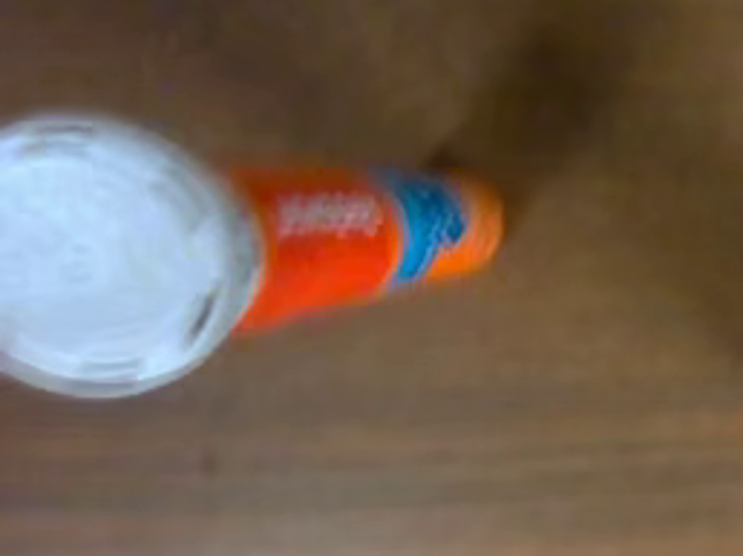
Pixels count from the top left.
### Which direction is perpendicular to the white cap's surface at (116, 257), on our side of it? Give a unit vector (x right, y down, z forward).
[-0.35, 0.13, -0.93]

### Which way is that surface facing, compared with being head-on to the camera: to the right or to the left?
Left

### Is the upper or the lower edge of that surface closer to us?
Upper

